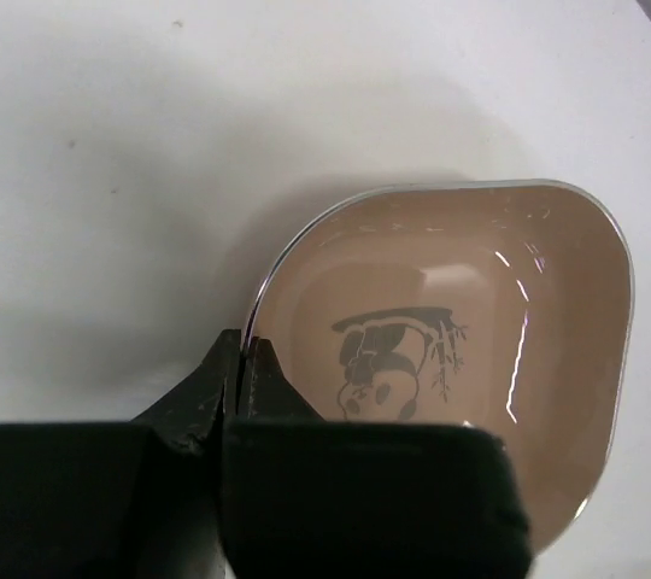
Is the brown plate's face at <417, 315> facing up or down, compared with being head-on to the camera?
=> Down
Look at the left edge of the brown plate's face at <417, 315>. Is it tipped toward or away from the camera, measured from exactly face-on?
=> Toward the camera
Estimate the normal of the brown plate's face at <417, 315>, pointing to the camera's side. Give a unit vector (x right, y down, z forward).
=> [0.48, 0.16, -0.86]
